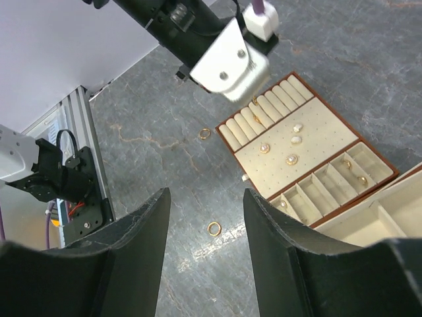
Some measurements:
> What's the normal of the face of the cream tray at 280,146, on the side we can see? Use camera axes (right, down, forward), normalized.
(-0.40, -0.37, -0.84)
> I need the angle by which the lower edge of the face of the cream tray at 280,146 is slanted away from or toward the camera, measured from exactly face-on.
toward by 24°
